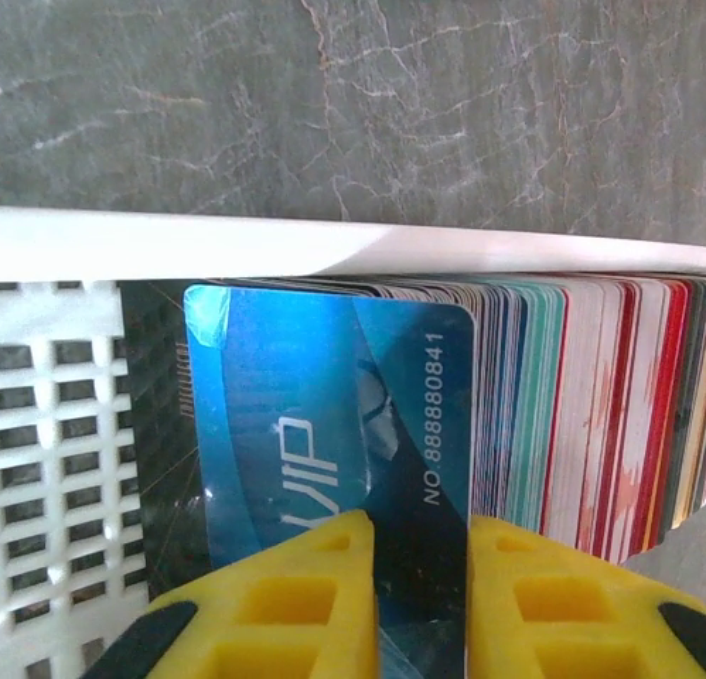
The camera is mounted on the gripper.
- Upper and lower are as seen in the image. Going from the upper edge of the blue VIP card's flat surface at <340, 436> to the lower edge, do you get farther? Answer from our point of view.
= Yes
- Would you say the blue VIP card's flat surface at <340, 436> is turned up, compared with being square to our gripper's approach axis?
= Yes
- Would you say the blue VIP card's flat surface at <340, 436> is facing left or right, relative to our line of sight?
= Left
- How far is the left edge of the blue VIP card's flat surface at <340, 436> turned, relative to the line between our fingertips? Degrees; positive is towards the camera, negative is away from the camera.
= -25
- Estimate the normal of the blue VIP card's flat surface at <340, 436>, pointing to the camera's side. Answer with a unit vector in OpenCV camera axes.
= x=-0.54, y=0.21, z=-0.81
